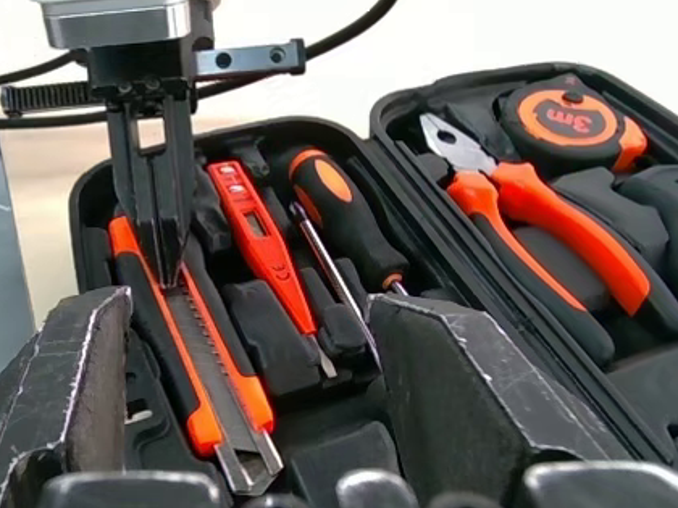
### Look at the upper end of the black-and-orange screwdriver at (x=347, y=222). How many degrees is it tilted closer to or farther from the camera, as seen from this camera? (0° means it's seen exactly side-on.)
37° farther from the camera

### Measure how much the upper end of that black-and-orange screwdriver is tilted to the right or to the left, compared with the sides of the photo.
37° to the left

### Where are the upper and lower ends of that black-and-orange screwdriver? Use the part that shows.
(x=293, y=149) and (x=401, y=295)

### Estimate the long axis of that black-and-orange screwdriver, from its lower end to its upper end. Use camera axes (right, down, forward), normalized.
(-0.47, -0.68, 0.57)

